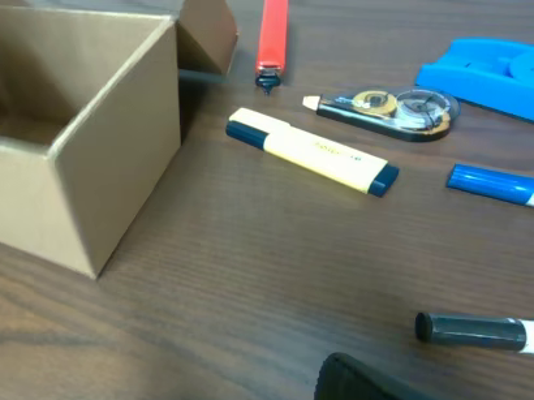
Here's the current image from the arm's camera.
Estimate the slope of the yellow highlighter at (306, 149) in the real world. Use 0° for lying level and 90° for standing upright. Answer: 1°
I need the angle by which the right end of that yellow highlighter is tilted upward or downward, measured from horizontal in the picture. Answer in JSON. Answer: {"direction": "down", "degrees": 23}
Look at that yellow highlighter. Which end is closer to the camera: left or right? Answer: The right end
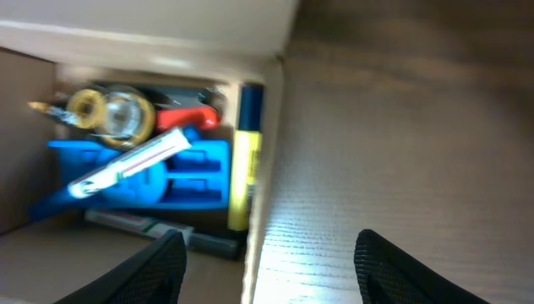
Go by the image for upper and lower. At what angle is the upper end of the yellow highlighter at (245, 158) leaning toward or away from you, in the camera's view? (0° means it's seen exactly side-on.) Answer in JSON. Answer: {"direction": "toward", "degrees": 8}
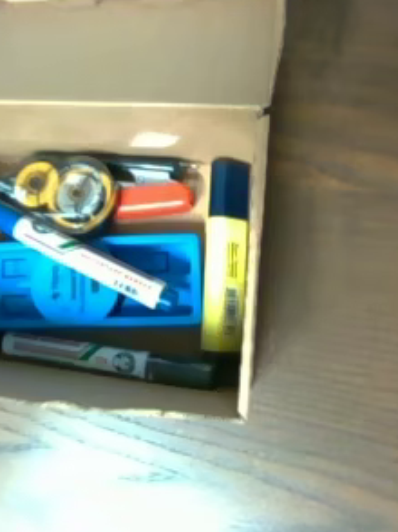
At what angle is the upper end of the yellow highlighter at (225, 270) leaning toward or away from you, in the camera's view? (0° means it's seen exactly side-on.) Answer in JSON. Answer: {"direction": "away", "degrees": 3}
